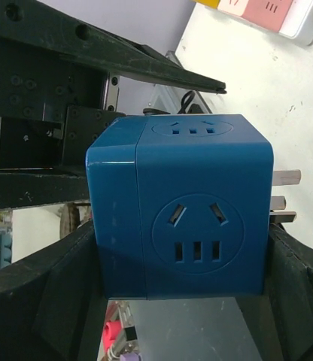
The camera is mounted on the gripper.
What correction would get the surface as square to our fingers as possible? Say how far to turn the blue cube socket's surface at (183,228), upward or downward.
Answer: turn it 31 degrees down
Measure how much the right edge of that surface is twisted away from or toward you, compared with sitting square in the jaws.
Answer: 2 degrees away
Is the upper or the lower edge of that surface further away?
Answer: lower
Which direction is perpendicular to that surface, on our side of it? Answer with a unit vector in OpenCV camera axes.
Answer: (-0.05, 0.32, -0.95)
